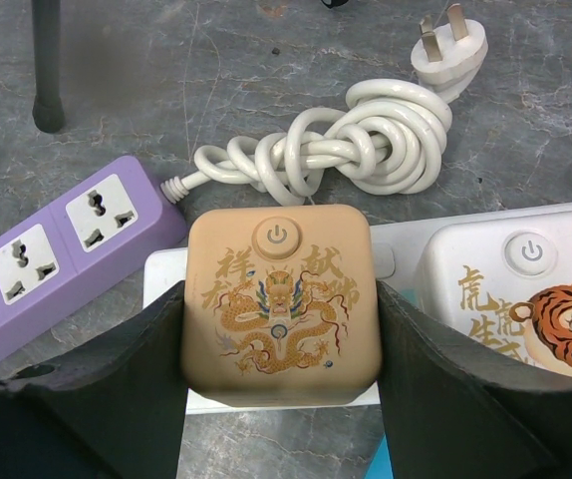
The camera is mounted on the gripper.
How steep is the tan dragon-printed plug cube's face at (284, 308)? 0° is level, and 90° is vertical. 10°.
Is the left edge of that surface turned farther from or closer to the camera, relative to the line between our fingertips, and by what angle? Farther by 2°.
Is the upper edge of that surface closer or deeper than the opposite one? Deeper.
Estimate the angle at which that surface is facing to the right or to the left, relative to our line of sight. Left by 2°.
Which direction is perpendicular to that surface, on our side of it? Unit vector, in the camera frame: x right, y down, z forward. x=-0.04, y=-0.41, z=-0.91
